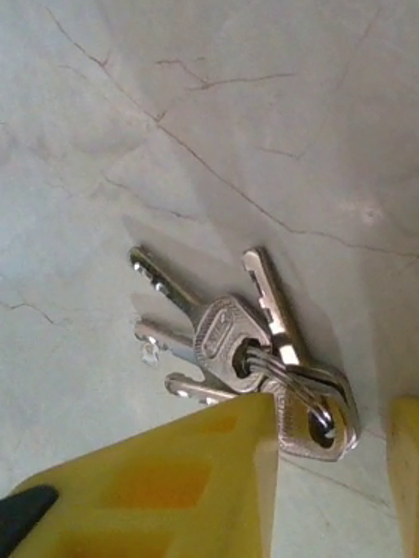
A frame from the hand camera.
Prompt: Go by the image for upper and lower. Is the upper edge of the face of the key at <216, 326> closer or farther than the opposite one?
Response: Closer

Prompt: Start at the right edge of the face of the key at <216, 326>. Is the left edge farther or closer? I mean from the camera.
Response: Farther

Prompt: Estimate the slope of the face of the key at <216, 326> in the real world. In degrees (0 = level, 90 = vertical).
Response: 16 degrees

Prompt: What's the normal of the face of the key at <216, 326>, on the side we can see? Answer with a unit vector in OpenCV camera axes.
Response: [-0.69, 0.17, -0.71]

